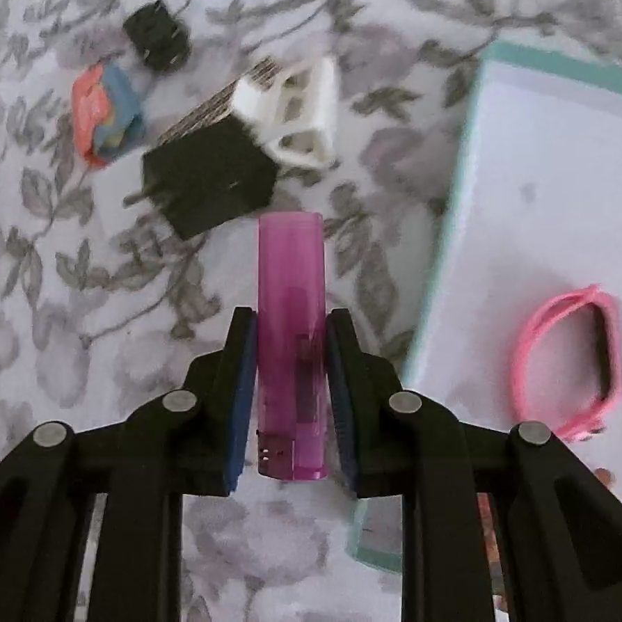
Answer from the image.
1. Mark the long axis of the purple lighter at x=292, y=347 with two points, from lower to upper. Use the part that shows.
x=293, y=481 and x=290, y=211
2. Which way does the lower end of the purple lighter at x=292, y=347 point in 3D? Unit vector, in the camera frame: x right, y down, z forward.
(0.02, 1.00, 0.02)
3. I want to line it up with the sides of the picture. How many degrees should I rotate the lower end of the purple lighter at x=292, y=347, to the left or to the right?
Turn it to the left by 1 deg.
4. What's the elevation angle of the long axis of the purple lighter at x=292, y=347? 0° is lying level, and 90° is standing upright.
10 deg.
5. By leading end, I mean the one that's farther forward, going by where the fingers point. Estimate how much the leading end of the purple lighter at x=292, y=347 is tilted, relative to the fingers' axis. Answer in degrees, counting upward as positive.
62
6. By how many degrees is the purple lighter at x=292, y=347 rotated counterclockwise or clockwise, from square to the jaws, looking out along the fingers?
Counterclockwise by 1 deg.
